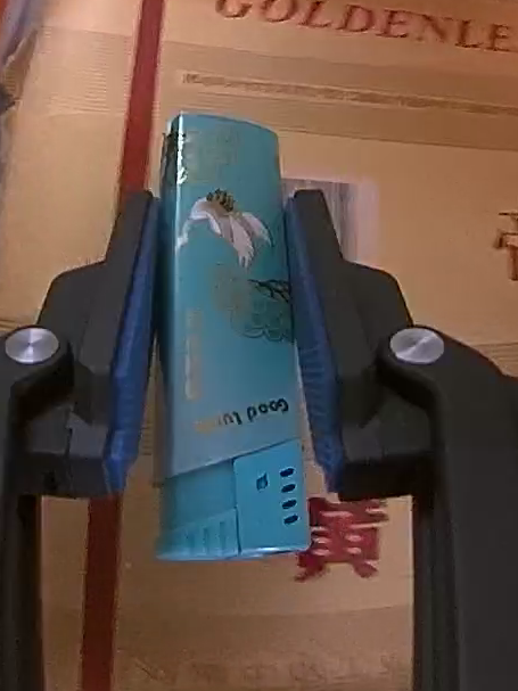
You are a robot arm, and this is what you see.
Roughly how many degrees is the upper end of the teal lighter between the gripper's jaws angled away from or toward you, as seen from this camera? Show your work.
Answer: Ends: upper (219, 113); lower (232, 559)
Axis, lower to upper (right, down, forward): x=-0.05, y=-0.97, z=0.24
Result: Away by 16°
